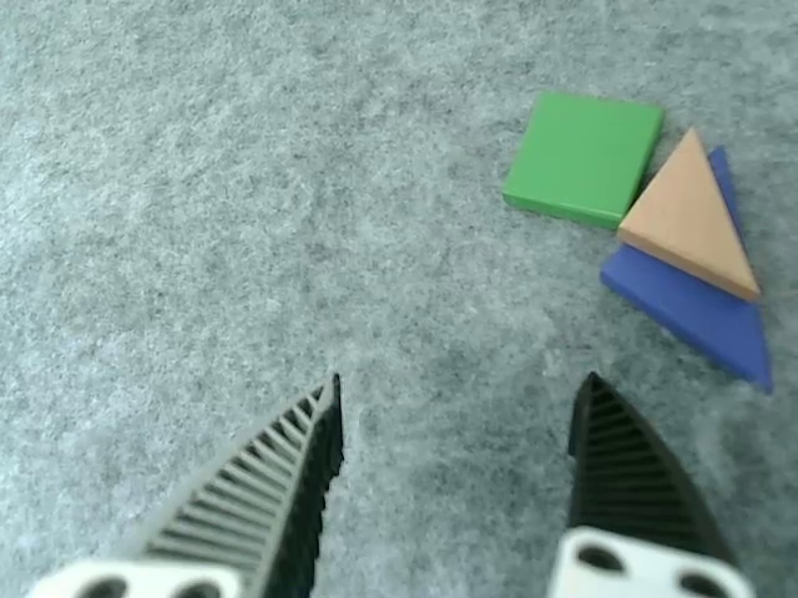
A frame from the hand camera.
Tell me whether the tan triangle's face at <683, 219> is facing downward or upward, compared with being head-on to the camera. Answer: Upward.
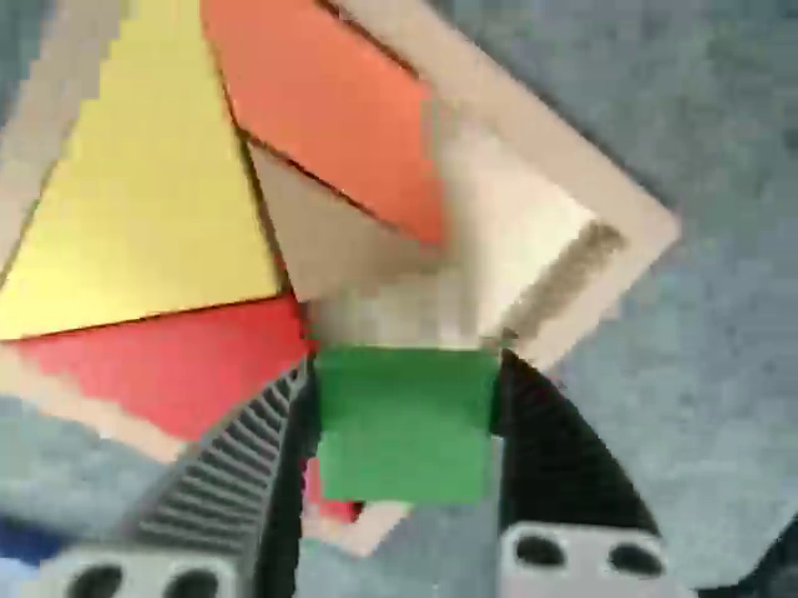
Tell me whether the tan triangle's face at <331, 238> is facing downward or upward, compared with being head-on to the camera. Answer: Downward.
